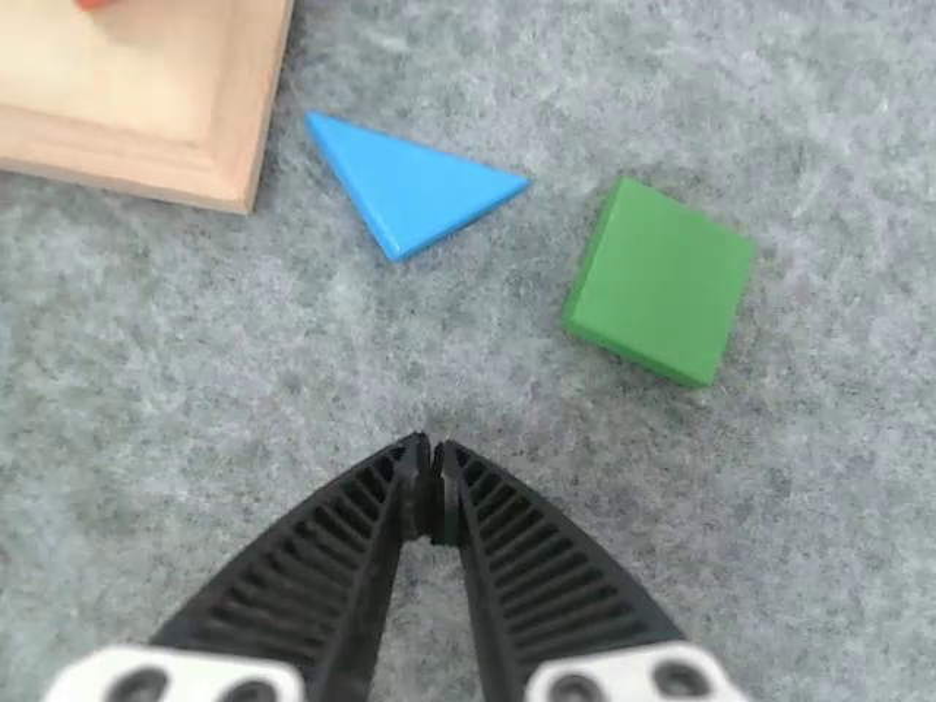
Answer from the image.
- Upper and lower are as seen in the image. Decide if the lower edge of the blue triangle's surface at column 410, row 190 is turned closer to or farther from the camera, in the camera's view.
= Closer to the camera.
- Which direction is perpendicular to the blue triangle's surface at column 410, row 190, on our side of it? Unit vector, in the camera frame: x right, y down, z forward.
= [0.21, -0.13, -0.97]
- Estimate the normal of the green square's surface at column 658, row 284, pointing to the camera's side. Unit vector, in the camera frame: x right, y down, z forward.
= [0.19, -0.11, -0.98]
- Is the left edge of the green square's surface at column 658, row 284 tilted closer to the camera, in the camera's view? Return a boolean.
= True
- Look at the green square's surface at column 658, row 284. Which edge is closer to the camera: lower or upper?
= The lower edge.
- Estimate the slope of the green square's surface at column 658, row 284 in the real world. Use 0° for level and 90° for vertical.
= 1°.
